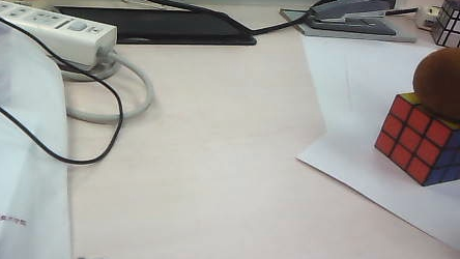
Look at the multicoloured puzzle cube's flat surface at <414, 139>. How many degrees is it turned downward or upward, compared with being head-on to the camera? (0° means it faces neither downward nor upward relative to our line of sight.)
10 deg down.

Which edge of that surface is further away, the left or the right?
Left.

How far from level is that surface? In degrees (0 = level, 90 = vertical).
89 deg.

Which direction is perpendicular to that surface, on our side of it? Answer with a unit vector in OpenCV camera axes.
[-0.85, 0.12, -0.51]

